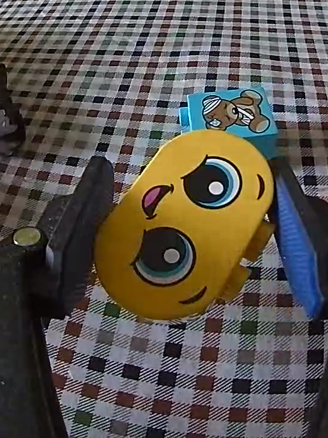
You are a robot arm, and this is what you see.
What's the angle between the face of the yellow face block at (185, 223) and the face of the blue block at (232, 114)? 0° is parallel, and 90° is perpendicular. 10 deg
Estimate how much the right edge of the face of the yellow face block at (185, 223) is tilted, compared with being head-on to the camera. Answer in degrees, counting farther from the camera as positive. -2
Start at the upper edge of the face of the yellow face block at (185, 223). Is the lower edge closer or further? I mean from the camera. closer
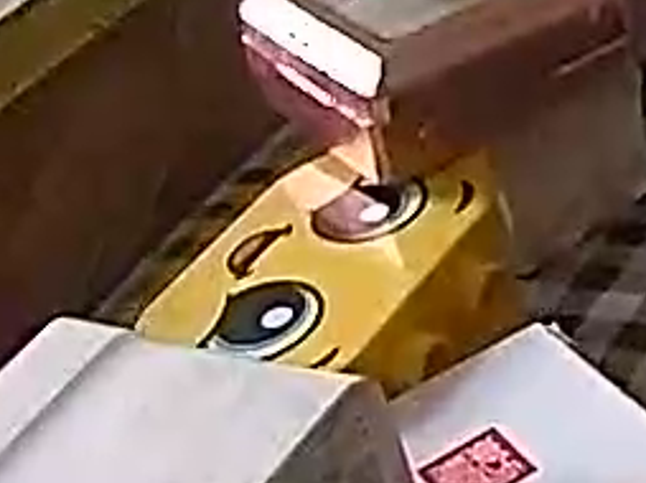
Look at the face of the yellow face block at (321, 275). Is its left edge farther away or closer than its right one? farther away
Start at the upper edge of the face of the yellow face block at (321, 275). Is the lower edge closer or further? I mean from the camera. closer
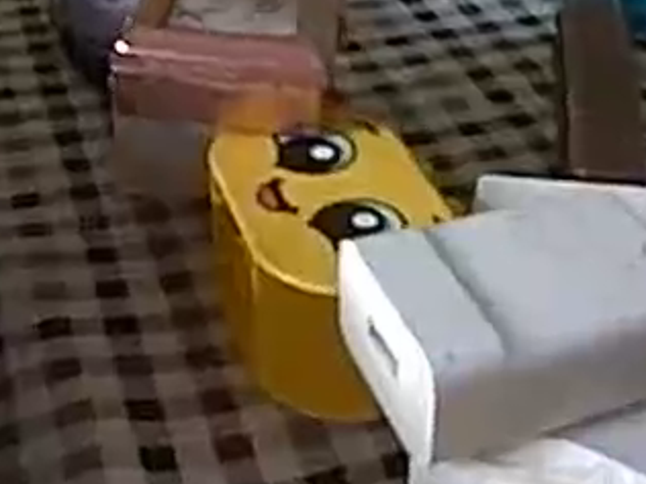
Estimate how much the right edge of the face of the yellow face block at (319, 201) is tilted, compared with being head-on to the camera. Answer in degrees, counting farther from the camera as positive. 1
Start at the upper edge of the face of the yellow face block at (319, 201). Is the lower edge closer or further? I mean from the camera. closer
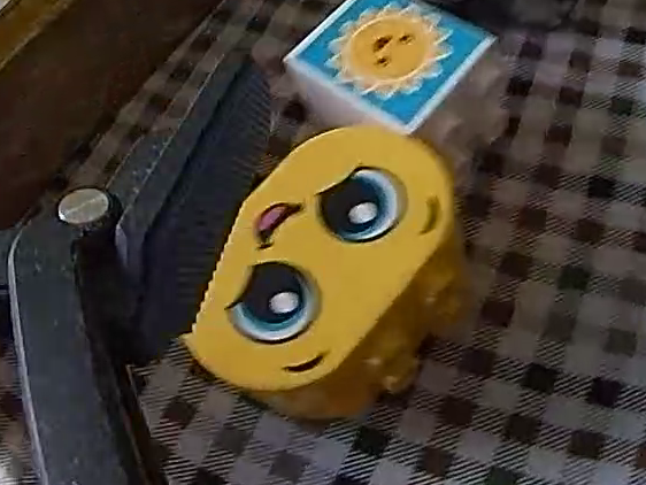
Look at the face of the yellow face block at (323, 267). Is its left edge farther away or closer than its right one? farther away
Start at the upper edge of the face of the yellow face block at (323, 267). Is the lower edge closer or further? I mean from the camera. closer
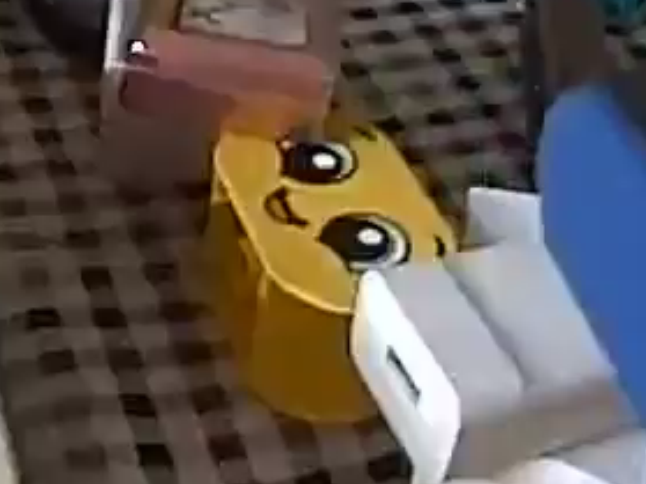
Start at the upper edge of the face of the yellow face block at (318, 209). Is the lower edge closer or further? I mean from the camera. closer
